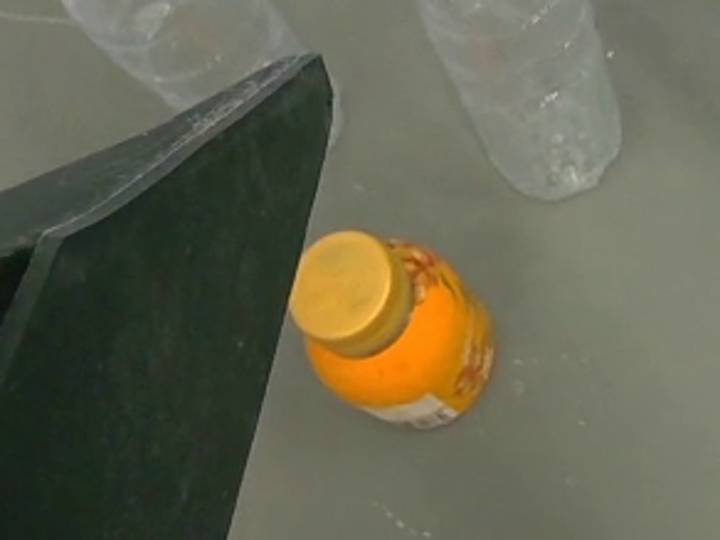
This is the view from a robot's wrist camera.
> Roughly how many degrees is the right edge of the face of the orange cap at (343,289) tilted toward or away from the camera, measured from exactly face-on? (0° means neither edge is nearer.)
Toward the camera by 19°
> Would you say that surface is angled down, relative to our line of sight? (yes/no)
No
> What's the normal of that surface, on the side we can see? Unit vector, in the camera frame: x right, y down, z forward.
[-0.31, -0.27, -0.91]
